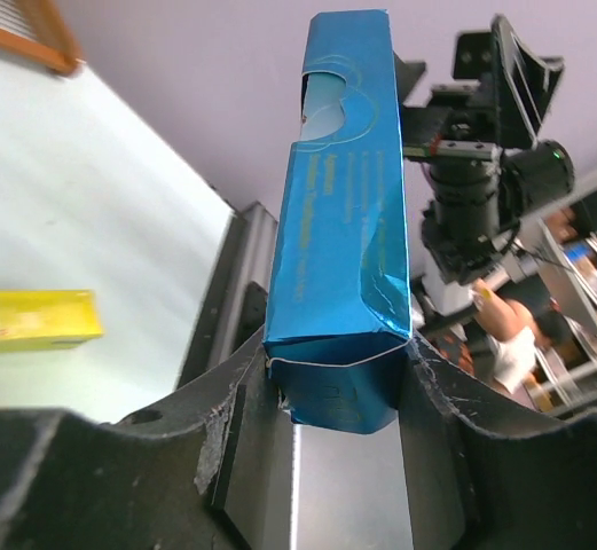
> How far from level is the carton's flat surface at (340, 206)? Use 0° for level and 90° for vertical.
60°
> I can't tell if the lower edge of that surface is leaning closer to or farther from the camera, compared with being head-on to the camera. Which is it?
closer
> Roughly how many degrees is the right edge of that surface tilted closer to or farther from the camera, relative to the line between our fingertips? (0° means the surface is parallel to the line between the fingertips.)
closer by 2°
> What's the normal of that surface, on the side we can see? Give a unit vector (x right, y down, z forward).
[-0.13, -0.58, -0.80]
